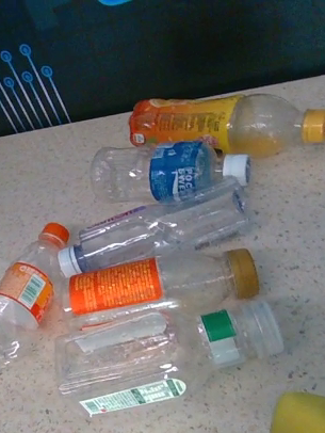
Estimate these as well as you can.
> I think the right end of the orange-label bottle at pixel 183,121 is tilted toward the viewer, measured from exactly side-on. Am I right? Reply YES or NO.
YES
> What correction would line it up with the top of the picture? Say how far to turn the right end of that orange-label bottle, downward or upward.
0 degrees
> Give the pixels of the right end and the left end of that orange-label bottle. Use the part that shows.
240,121 and 129,121
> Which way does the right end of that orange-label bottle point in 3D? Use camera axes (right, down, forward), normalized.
x=0.87, y=0.15, z=-0.46
